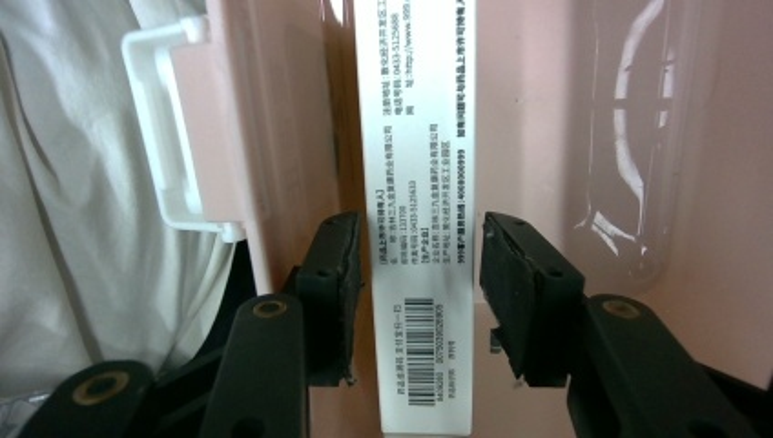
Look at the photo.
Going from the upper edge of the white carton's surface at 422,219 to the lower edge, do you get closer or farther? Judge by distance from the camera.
farther
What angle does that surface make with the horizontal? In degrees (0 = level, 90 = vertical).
0 degrees
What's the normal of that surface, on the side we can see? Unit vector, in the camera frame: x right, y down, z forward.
[-0.10, 0.27, -0.96]
